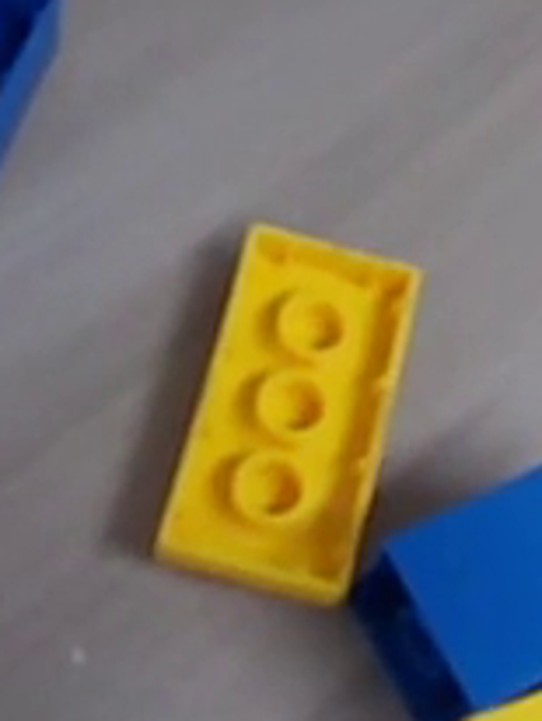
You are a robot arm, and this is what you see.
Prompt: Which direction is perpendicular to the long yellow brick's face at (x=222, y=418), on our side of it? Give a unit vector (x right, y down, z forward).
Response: [0.13, -0.42, -0.90]

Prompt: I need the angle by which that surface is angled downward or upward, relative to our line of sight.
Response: 23 degrees upward

